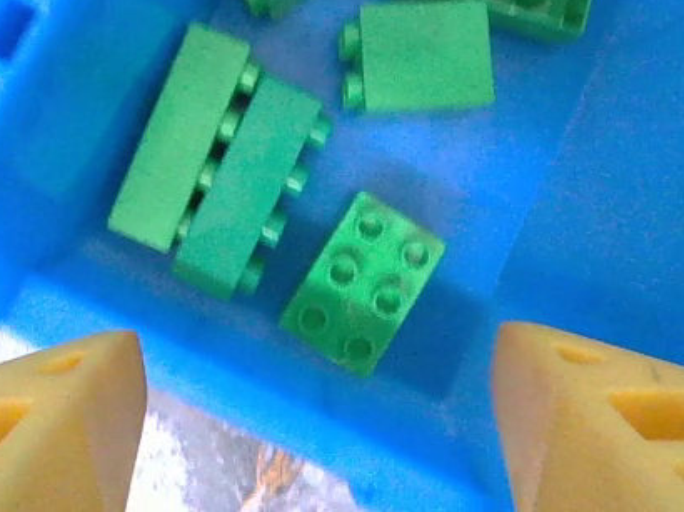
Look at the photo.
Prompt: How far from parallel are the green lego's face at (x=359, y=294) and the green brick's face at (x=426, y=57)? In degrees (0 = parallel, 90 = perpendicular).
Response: 0 degrees

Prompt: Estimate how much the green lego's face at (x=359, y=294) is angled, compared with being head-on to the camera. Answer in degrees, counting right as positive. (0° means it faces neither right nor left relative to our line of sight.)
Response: 6

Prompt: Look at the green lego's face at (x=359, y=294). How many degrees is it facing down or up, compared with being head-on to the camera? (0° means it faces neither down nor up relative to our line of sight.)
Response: 10 degrees down

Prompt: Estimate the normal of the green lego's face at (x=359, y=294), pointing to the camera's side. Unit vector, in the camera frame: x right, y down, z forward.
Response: (0.09, 0.11, -0.99)

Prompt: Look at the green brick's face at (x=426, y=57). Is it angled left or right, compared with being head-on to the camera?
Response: right

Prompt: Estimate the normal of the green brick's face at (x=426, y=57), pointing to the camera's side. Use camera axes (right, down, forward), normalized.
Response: (0.08, 0.12, -0.99)

